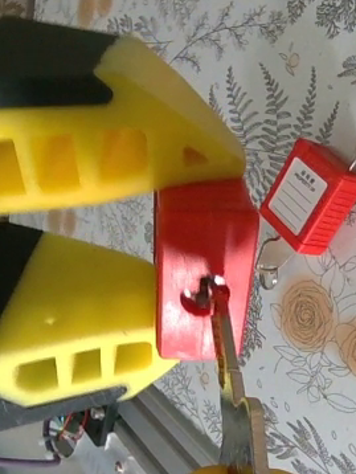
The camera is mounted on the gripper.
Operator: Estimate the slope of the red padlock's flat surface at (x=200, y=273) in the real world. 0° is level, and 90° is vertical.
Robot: 63 deg
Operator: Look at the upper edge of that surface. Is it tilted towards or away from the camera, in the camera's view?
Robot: towards
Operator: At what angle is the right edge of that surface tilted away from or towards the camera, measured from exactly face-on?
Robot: away by 4 deg
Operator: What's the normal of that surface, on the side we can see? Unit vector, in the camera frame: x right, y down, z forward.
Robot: (0.03, 0.48, -0.87)
